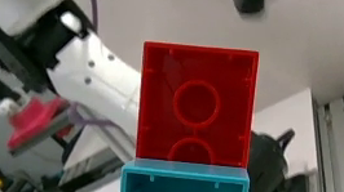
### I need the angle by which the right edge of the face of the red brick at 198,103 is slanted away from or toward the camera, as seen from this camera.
Toward the camera by 5 degrees.

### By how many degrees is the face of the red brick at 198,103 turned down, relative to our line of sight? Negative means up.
-1

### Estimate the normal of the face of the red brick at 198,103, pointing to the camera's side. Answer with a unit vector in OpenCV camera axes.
x=-0.15, y=-0.03, z=-0.99

